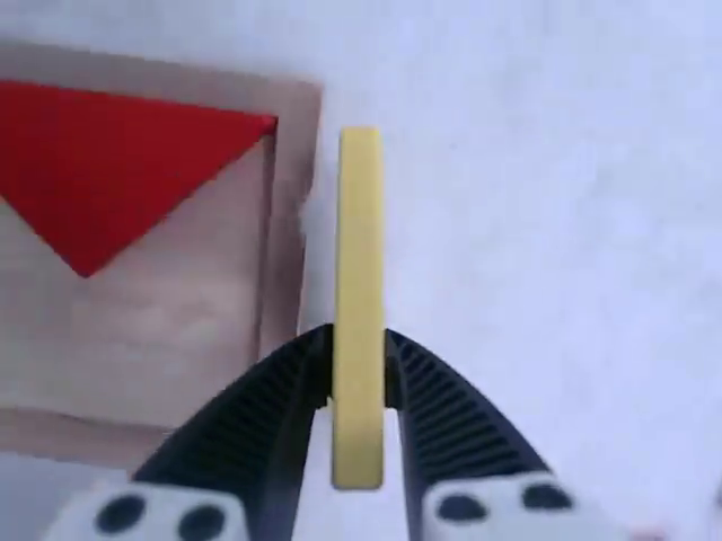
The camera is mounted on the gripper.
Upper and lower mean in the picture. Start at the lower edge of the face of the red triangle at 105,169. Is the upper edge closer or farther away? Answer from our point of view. closer
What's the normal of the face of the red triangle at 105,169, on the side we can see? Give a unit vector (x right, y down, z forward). x=-0.03, y=0.35, z=-0.94
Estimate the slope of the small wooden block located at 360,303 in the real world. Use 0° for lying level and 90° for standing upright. 28°
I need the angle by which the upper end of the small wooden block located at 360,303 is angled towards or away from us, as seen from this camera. 6° away
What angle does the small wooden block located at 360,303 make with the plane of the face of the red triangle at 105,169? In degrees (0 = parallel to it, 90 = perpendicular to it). 30°
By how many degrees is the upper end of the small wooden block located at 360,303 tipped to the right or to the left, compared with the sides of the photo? 0°
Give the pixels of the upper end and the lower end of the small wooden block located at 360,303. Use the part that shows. 360,127 and 359,488
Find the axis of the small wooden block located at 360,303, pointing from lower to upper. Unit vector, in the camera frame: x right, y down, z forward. x=0.00, y=-0.99, z=0.16
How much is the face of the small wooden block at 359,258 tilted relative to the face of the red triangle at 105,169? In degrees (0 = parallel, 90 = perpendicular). 29°
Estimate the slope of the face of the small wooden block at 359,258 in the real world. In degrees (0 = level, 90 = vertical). 27°
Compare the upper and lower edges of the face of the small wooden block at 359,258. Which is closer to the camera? lower
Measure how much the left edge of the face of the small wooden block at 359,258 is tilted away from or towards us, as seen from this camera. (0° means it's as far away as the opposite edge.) 1° towards
